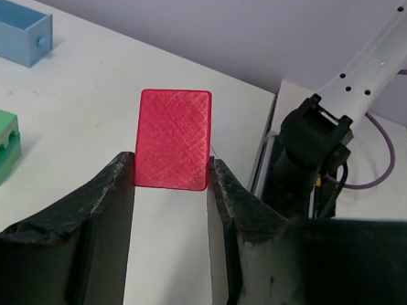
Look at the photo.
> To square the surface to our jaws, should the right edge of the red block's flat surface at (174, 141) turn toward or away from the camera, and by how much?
turn it 4° away from the camera
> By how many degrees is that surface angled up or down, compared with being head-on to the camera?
13° up
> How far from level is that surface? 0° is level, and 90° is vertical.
37°
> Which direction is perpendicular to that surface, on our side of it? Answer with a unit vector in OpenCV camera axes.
[-0.03, -0.19, -0.98]
